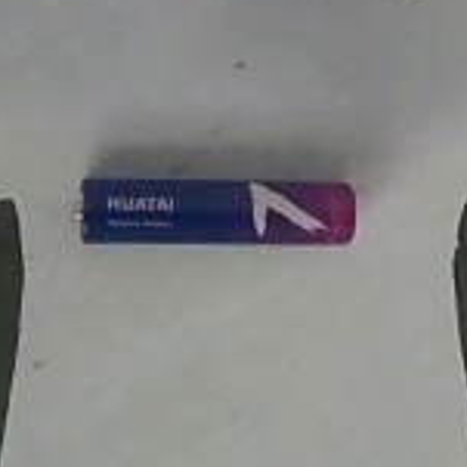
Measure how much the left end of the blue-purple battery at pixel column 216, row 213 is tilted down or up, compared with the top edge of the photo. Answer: 1 degree up
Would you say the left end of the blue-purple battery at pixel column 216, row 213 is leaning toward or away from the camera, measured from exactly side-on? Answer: toward
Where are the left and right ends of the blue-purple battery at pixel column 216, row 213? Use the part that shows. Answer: column 78, row 211 and column 354, row 215
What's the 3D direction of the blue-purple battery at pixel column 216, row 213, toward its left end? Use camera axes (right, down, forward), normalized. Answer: x=-0.99, y=-0.01, z=-0.16
